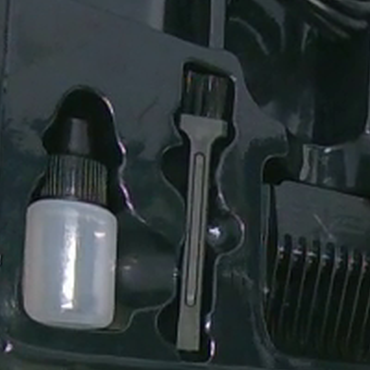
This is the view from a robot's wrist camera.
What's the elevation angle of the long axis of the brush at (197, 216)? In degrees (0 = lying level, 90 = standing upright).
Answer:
2 degrees
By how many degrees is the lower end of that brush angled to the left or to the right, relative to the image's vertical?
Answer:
4 degrees left
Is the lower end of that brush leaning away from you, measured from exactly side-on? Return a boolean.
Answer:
false
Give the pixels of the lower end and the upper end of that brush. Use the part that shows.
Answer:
(187, 351) and (208, 71)
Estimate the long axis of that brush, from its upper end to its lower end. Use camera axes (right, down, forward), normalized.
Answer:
x=-0.12, y=0.95, z=-0.28
